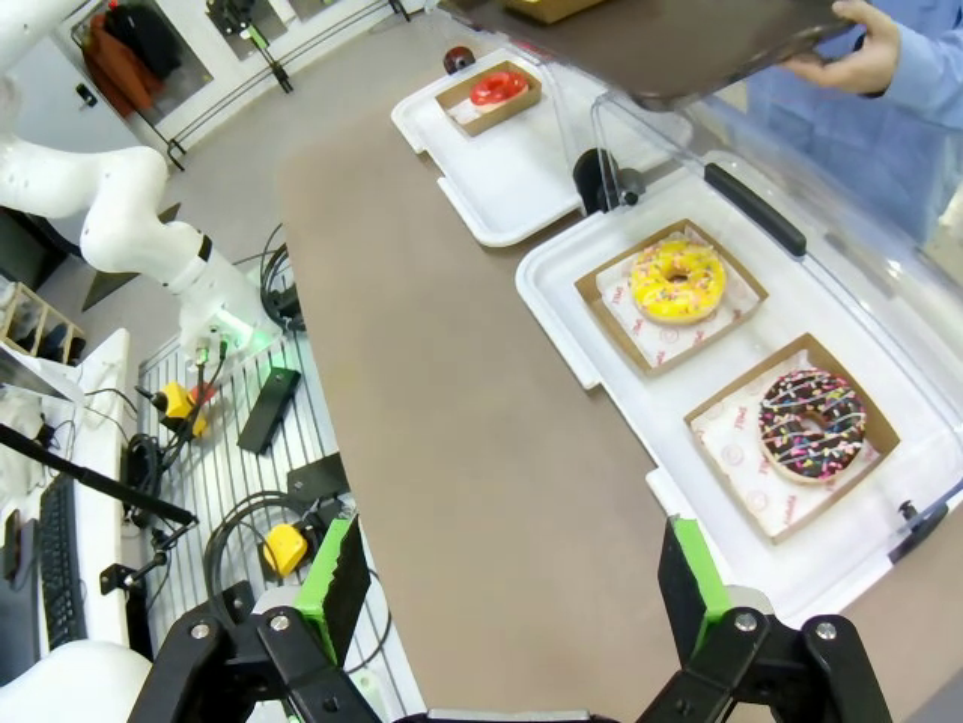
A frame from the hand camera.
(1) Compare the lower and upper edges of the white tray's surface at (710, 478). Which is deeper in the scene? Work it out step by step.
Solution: Normal (right, down, forward): (-0.35, -0.50, -0.79)
Result: the upper edge
